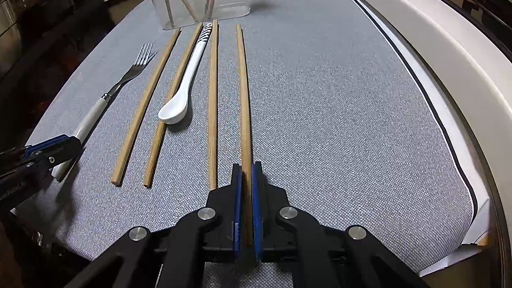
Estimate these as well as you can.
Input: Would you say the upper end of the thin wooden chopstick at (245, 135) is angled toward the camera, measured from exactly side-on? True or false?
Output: false
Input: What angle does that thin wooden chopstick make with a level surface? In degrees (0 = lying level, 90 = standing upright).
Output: 0 deg
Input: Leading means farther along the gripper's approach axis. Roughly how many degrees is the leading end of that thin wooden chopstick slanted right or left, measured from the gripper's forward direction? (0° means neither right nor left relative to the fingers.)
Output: left by 2 deg
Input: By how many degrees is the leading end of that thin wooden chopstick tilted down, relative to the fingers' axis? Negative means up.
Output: -33
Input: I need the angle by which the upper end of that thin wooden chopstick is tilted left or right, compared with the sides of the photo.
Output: left by 2 deg
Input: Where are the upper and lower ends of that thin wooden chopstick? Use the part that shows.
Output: (241, 24) and (250, 245)
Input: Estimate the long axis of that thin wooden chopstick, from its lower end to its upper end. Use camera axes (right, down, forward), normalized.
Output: x=-0.06, y=-0.82, z=0.58
